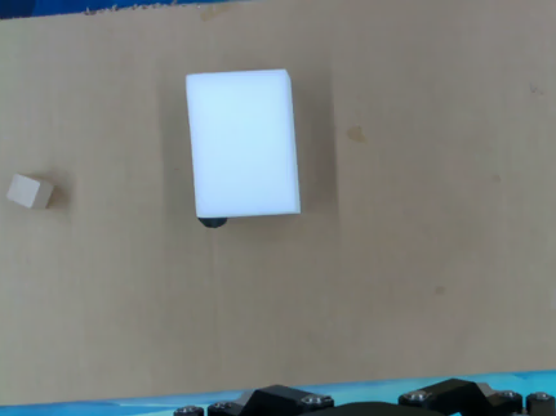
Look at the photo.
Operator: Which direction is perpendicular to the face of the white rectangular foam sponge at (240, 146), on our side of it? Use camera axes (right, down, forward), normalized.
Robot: (-0.08, -0.03, -1.00)
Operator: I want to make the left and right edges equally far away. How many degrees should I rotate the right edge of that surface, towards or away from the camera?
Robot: turn it away from the camera by 8 degrees
